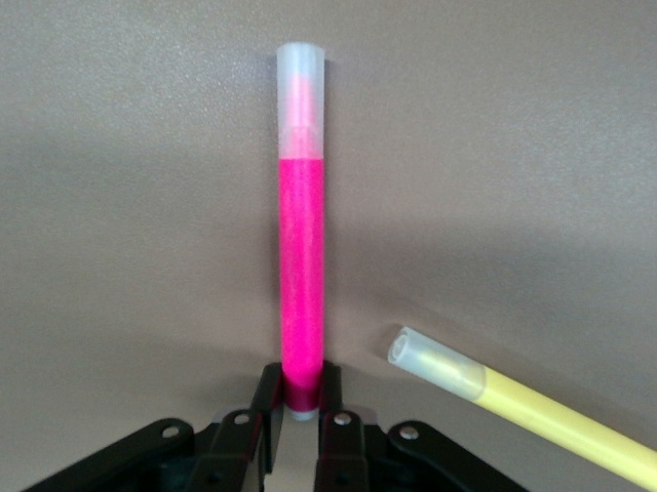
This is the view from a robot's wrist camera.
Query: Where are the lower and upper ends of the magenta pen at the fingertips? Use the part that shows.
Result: column 303, row 419 and column 300, row 42
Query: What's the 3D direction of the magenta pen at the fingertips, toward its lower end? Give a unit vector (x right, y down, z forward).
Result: x=-0.01, y=0.98, z=0.19
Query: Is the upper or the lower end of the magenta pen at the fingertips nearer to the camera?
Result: upper
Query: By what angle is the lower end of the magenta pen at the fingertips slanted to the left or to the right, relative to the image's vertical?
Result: 0°
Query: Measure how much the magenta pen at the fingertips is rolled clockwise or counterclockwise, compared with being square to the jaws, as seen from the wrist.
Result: 1° CW
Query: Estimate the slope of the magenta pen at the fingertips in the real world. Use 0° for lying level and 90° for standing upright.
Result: 1°
